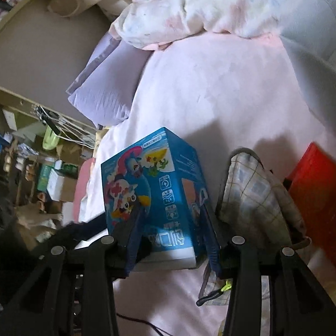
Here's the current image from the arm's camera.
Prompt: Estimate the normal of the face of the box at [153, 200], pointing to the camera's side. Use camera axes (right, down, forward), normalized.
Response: [-0.54, -0.23, -0.81]

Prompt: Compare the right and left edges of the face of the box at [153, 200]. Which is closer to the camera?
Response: Right

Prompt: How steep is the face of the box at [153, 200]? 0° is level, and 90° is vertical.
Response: 3 degrees

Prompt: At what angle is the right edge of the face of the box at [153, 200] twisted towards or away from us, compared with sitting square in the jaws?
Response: Towards by 32 degrees

